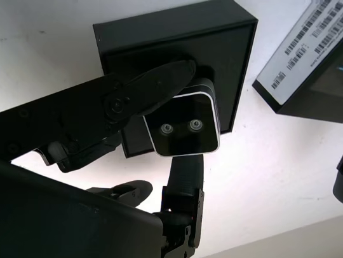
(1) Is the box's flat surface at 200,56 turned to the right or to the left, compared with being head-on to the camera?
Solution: To the right
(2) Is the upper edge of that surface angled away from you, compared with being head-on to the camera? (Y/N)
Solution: N
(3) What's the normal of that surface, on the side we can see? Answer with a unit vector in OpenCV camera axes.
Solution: (0.30, 0.69, -0.66)
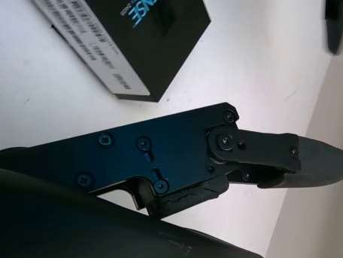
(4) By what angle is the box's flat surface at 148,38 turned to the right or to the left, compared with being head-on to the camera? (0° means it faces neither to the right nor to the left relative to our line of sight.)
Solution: To the right by 49 deg
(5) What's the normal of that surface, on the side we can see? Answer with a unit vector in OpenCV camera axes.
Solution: (0.79, 0.11, -0.60)
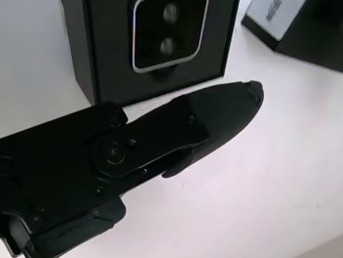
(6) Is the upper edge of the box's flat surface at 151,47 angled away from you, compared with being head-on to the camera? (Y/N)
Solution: N
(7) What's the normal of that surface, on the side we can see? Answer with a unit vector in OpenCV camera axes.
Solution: (0.44, 0.63, -0.64)
